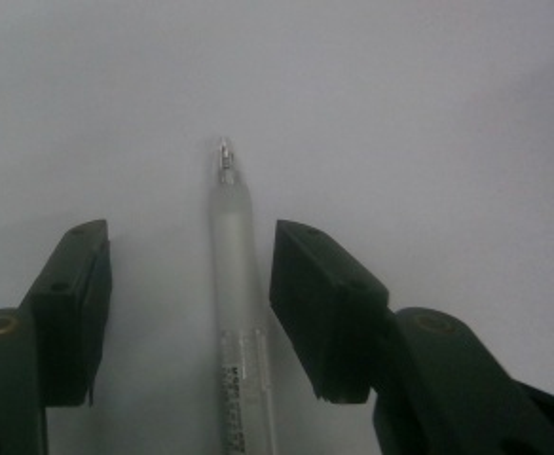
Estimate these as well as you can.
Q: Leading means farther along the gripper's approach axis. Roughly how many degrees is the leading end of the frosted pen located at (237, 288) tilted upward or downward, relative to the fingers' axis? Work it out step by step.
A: Ends: upper (223, 141); lower (253, 454)
Axis, lower to upper (right, down, forward): (-0.12, -0.94, 0.31)
Fingers: (-0.28, -0.30, 0.91)
Result: 53° up
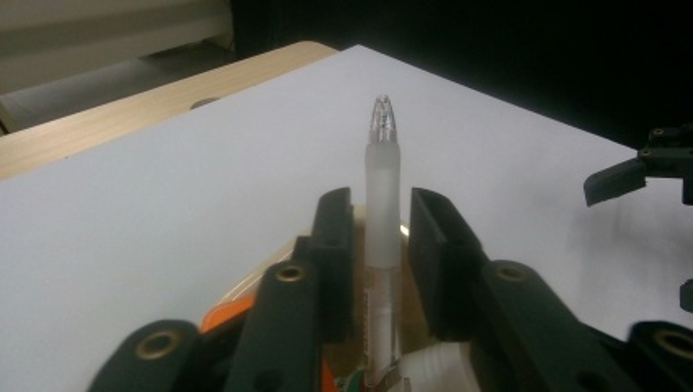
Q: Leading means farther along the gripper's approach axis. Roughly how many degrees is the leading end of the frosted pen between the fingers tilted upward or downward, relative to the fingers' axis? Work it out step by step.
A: Ends: upper (385, 97); lower (384, 390)
Axis, lower to upper (right, down, forward): (0.01, -0.99, 0.13)
Fingers: (0.00, -0.30, 0.95)
Result: 65° up
